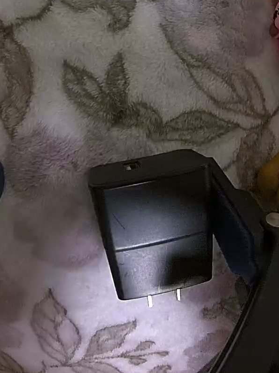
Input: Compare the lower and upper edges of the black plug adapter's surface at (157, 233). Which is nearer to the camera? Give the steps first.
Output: Normal (right, down, forward): x=0.13, y=0.37, z=-0.92
Result: the upper edge
